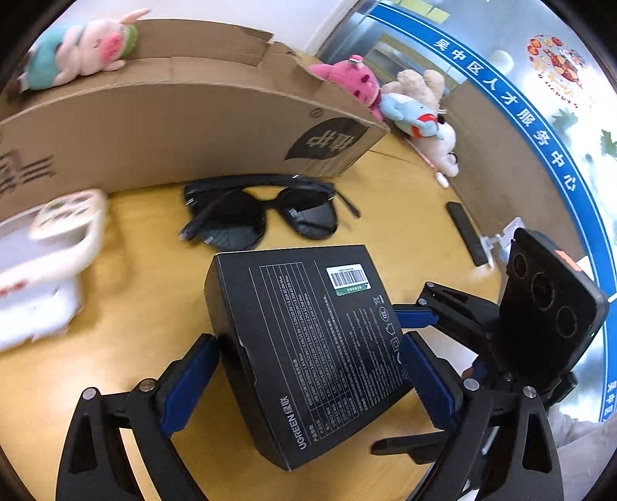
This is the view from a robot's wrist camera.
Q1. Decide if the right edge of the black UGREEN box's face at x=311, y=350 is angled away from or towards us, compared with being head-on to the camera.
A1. Away.

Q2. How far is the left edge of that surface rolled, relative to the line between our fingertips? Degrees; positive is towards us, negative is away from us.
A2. 27

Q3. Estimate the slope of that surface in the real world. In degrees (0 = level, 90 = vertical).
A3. 6°.

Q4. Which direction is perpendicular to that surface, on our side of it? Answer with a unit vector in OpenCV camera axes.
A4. x=0.46, y=-0.43, z=-0.77

